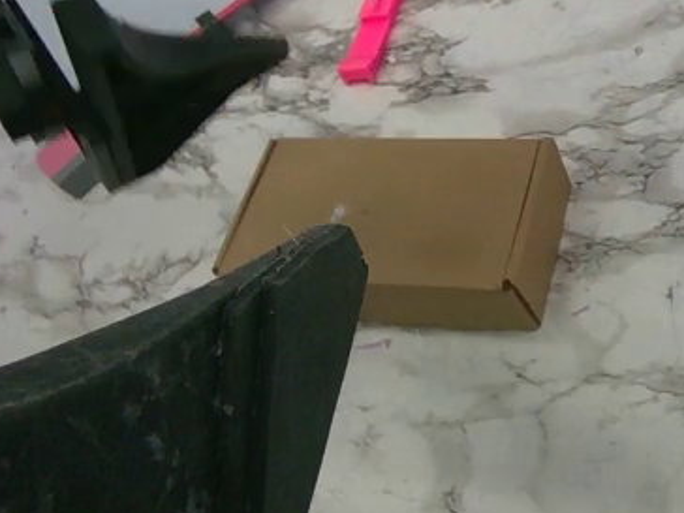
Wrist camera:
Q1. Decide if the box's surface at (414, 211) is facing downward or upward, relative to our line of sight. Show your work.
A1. Normal (right, down, forward): x=-0.47, y=-0.45, z=-0.76
Result: Up

